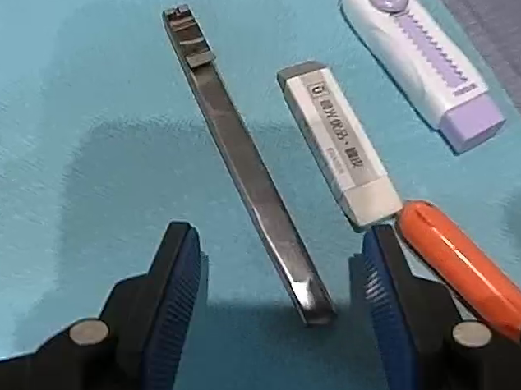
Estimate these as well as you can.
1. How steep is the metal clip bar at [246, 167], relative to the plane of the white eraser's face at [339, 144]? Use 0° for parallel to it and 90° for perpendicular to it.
1 degree
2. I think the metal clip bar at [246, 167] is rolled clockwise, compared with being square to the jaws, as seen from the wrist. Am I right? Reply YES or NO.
NO
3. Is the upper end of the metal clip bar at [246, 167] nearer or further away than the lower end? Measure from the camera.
Further away
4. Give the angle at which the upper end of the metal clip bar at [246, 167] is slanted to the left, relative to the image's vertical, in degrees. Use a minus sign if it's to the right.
26
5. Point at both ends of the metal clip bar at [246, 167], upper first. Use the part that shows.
[172, 6] and [324, 325]
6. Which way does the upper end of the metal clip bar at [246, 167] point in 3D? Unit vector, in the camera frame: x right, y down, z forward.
x=-0.40, y=-0.84, z=0.37
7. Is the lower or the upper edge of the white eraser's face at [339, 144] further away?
Upper
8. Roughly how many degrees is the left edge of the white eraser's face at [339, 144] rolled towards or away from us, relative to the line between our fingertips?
1 degree towards
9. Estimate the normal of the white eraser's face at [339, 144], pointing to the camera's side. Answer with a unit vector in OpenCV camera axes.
x=-0.02, y=-0.38, z=-0.92
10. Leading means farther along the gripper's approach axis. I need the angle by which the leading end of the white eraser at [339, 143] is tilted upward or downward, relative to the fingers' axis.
43 degrees up
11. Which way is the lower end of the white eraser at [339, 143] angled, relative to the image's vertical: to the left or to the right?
Right
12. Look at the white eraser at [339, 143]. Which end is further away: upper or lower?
Upper
